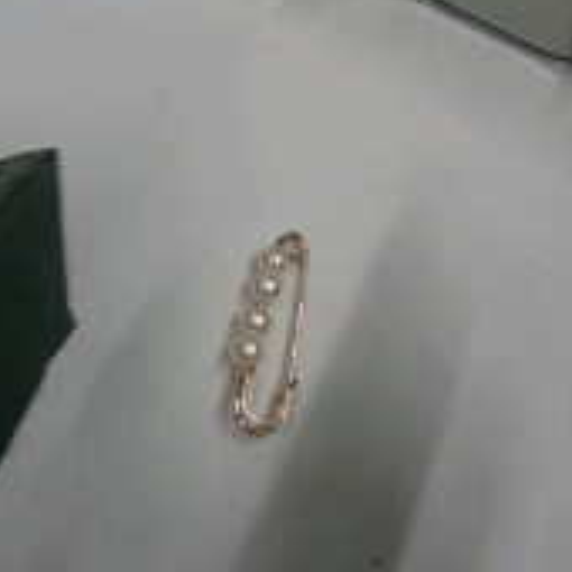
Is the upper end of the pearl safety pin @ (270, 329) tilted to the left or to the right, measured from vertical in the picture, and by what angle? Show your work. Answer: Ends: upper (287, 231); lower (251, 433)
Result: 10 degrees right.
